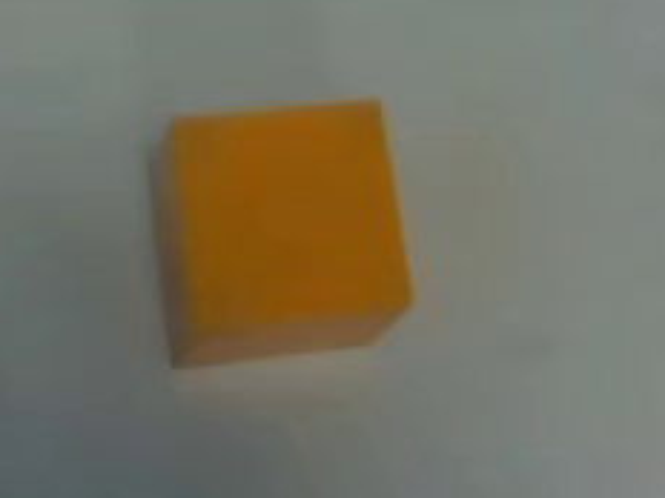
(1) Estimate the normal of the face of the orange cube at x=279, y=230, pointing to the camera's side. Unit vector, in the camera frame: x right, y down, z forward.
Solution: x=0.14, y=-0.25, z=-0.96
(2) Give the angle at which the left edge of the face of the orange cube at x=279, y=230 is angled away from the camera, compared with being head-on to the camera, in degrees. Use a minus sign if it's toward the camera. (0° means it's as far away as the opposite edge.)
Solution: -7
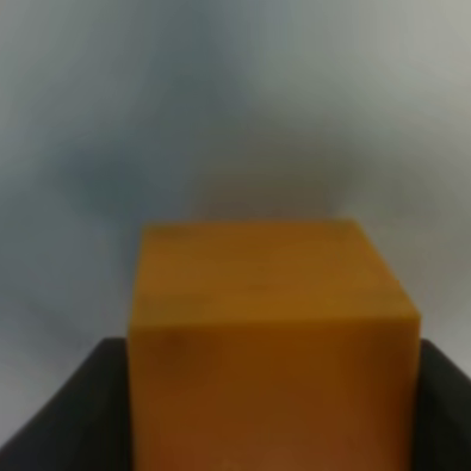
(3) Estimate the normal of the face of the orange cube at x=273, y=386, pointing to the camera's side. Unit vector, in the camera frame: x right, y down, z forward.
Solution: x=0.09, y=0.29, z=-0.95
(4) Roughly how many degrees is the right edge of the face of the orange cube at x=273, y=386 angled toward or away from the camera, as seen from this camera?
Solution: 9° away
